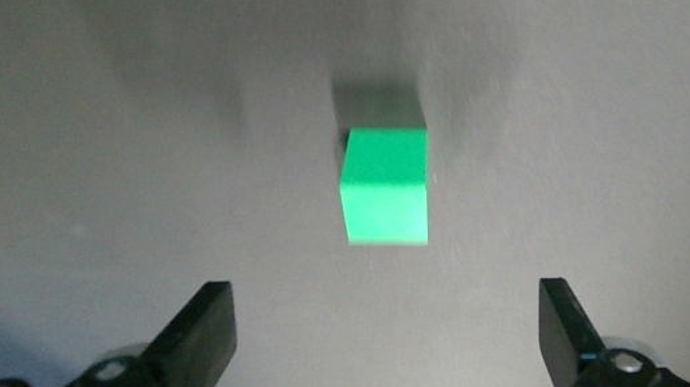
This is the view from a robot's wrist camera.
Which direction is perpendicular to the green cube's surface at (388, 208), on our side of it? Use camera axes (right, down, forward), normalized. x=-0.15, y=0.65, z=-0.74
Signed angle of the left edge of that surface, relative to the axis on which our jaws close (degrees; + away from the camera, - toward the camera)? 3
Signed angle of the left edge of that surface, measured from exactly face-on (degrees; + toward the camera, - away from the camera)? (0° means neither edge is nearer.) -7
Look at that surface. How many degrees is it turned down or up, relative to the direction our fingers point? down by 27 deg
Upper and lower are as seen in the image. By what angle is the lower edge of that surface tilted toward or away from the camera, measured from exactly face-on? away by 43 deg
